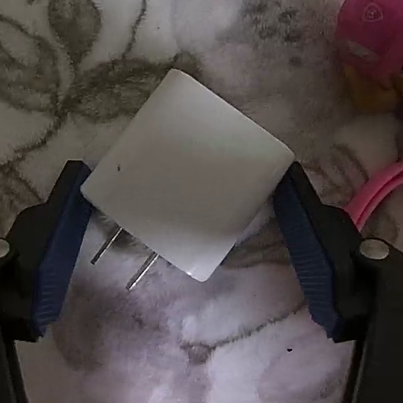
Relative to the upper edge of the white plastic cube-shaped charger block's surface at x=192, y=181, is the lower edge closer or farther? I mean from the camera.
Farther
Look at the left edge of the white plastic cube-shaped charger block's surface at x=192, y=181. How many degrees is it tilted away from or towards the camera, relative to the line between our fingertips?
Towards by 3 degrees
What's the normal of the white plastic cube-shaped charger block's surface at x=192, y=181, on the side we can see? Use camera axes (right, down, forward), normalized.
[0.13, 0.24, -0.96]
